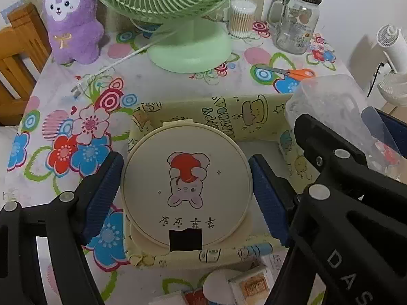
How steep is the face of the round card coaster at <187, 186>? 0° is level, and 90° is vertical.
16°
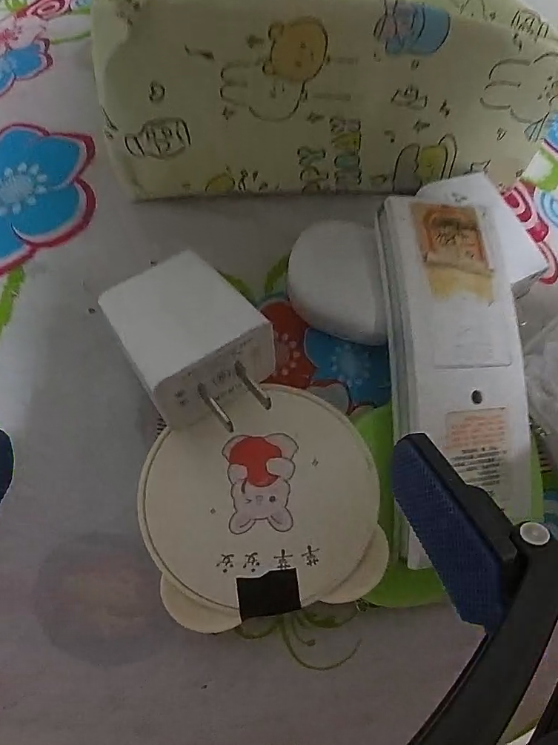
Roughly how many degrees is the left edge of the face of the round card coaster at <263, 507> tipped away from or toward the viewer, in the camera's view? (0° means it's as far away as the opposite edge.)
toward by 2°
